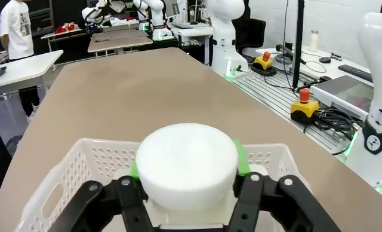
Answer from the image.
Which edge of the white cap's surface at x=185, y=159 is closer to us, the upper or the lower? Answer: The lower edge
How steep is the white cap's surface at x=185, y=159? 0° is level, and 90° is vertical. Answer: 5 degrees
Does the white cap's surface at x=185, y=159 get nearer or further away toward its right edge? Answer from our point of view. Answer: Nearer
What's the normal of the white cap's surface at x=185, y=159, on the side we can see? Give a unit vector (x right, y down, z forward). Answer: (-0.09, -0.84, -0.54)
